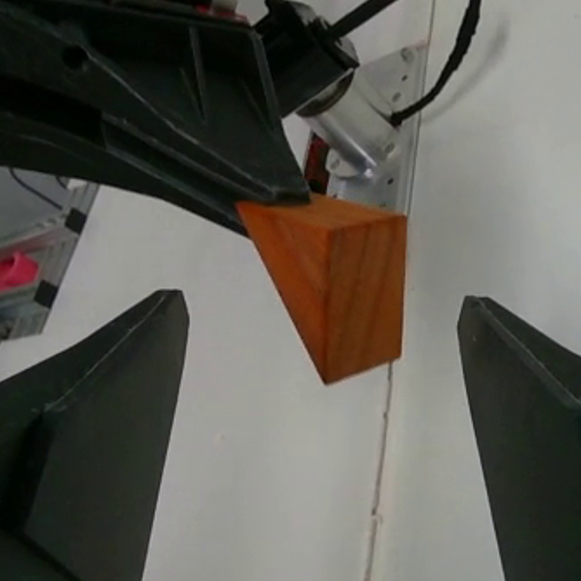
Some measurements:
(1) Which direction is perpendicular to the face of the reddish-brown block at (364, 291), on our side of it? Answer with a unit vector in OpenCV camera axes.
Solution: [0.53, 0.23, -0.82]
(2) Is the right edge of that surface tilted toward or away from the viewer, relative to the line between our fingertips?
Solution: Away
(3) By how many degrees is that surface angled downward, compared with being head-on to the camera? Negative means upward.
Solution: 17
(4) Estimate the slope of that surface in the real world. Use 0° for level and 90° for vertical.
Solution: 84°
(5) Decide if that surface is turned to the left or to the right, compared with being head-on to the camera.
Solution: Right
